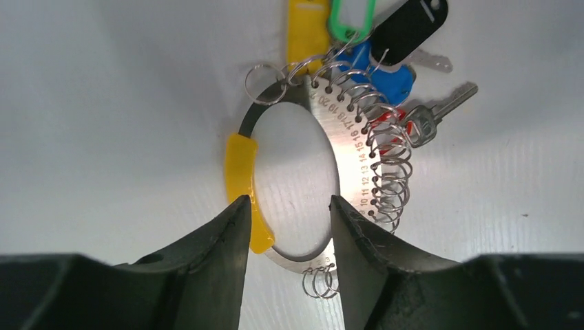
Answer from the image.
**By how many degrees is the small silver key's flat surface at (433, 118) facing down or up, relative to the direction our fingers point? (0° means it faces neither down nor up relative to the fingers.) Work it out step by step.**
Normal (right, down, forward): (0.19, 0.33, -0.93)
Fingers: (0.00, -0.77, 0.64)
Result: 31° up

